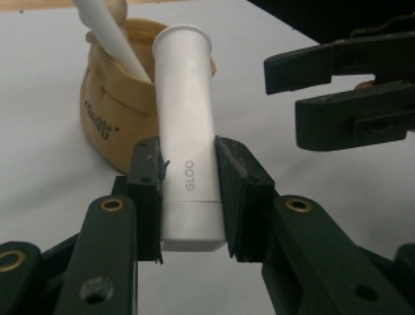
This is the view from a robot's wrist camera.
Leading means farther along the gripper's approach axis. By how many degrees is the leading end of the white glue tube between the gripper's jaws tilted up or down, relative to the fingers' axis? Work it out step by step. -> Ends: upper (180,25); lower (195,251)
Axis, lower to upper (right, down, forward): [-0.08, -0.92, 0.37]
Fingers: [-0.16, -0.30, 0.94]
Result: 50° up
